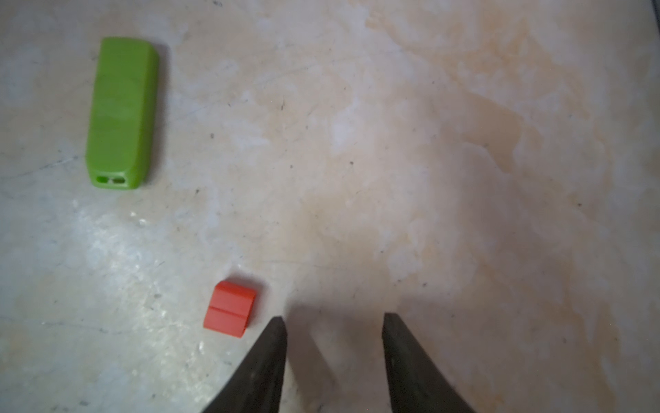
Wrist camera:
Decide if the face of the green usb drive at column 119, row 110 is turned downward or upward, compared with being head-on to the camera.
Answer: up
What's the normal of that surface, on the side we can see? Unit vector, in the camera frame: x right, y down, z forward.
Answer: x=0.15, y=-0.08, z=-0.99
